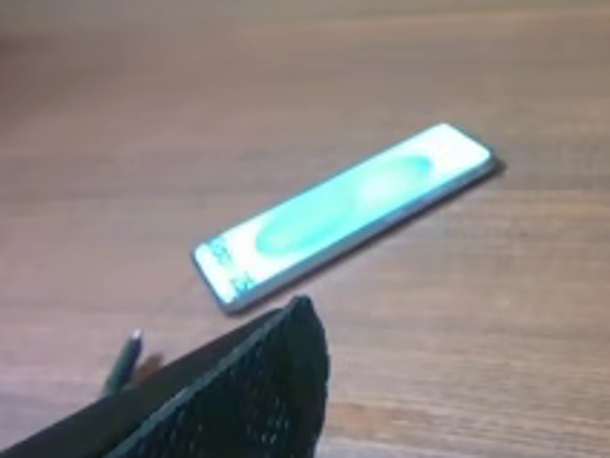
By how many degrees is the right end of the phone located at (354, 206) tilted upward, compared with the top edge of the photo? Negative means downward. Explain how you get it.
Ends: right (485, 139); left (206, 284)
Result: 27
